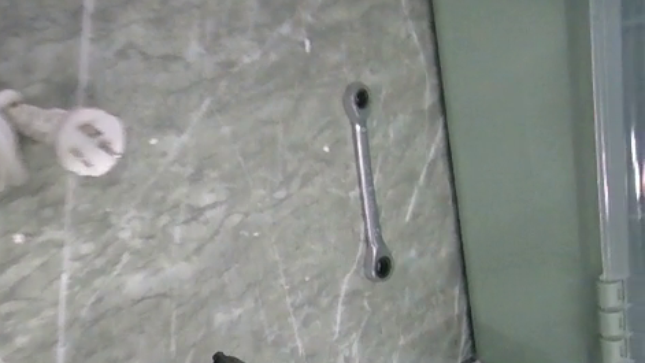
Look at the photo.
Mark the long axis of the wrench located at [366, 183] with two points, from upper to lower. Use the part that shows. [353, 82] and [378, 280]
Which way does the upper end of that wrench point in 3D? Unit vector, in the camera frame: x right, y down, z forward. x=-0.17, y=-0.97, z=-0.20
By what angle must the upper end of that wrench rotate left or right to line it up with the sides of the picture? turn it right by 7 deg
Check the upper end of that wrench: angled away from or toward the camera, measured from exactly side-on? toward the camera
